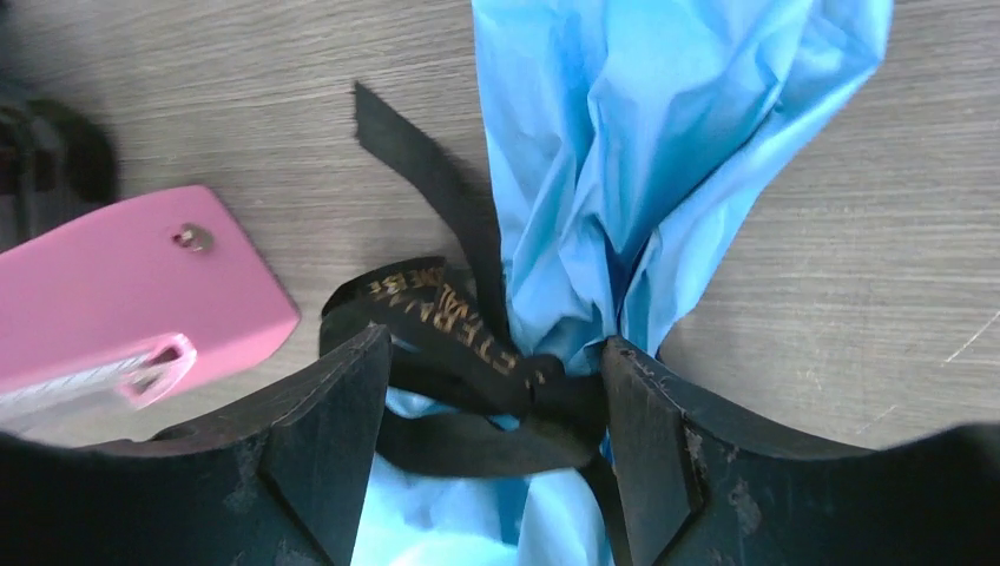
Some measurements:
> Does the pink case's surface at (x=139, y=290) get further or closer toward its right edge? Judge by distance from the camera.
further
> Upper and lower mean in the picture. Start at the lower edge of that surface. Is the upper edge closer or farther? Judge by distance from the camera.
farther
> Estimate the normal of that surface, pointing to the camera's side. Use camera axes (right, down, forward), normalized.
[0.68, -0.45, -0.58]
